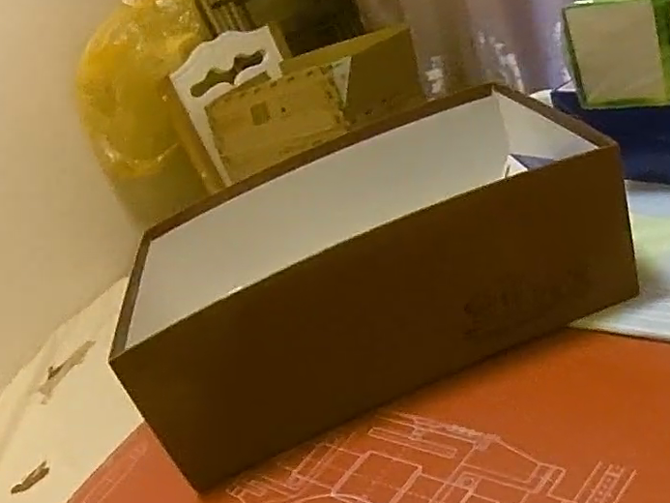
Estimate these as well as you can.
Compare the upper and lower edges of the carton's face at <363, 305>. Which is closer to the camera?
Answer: the upper edge
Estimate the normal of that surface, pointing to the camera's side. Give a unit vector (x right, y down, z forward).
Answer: x=0.13, y=0.36, z=-0.92
